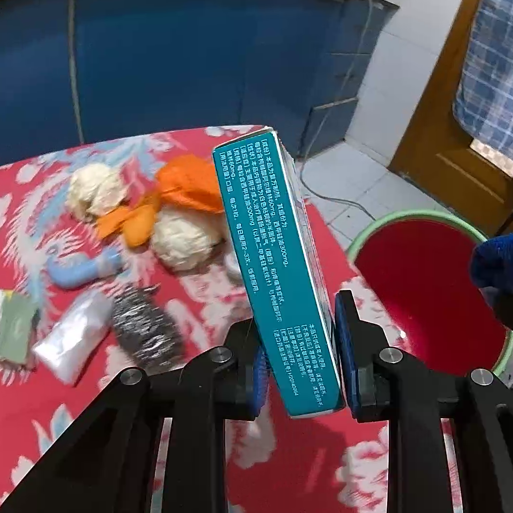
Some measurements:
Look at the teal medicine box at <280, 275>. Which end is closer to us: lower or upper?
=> upper
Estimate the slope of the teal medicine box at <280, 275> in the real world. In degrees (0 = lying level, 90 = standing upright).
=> 36 deg
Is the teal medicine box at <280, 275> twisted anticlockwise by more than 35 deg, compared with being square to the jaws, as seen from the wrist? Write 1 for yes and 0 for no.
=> 0
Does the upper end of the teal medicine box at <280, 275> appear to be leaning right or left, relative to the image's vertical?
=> left
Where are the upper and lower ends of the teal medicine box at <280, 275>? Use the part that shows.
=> <243, 134> and <324, 413>
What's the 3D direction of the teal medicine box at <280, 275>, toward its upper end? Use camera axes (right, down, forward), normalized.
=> x=-0.27, y=-0.96, z=-0.07
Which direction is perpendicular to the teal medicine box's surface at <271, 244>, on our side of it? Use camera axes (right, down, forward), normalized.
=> x=-0.20, y=0.14, z=-0.97
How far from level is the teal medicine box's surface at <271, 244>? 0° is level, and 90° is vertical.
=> 47 deg
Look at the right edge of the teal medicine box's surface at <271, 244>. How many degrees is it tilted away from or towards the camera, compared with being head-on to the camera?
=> 9 deg towards
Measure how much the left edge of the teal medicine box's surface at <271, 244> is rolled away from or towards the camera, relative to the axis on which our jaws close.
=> 2 deg away
